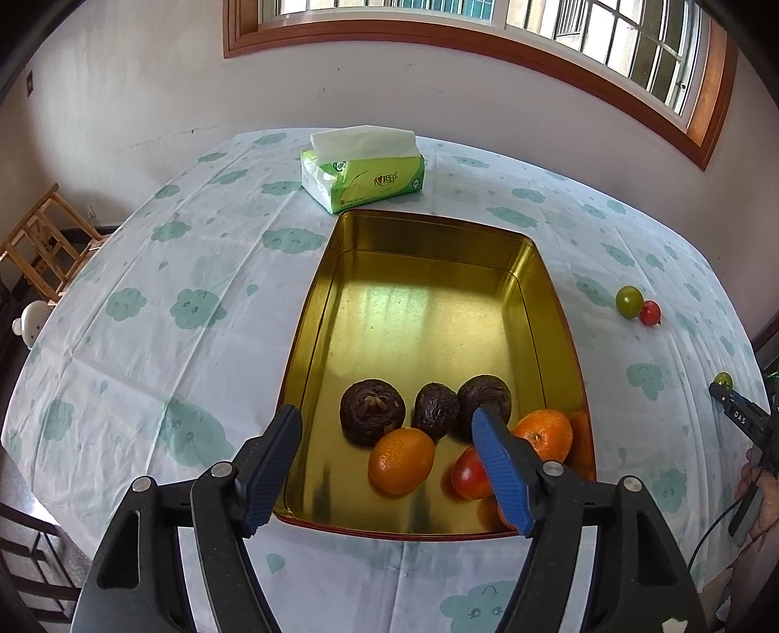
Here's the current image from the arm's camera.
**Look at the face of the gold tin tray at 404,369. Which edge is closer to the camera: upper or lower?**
Lower.

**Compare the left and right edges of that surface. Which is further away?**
Right.

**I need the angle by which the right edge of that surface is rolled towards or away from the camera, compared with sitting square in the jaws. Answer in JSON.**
{"direction": "away", "degrees": 4}

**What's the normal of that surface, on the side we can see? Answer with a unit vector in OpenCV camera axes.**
(0.09, -0.61, -0.78)

